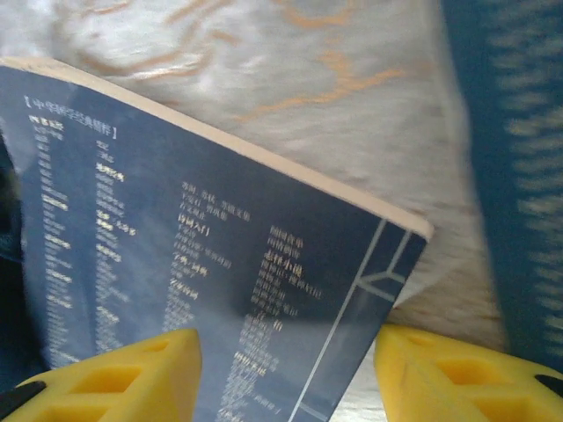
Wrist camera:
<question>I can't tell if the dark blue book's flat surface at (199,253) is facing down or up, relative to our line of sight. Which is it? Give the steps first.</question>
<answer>Normal (right, down, forward): [-0.36, 0.35, -0.87]
Result: down</answer>
